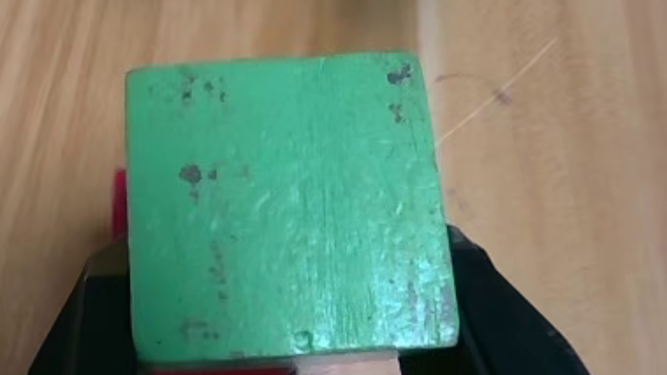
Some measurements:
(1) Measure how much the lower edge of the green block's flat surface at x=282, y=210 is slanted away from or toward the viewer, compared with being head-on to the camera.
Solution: toward the viewer by 14°
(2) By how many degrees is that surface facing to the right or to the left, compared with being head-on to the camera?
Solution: to the right by 6°
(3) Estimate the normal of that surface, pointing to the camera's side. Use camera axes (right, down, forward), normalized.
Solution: (0.17, -0.28, -0.95)
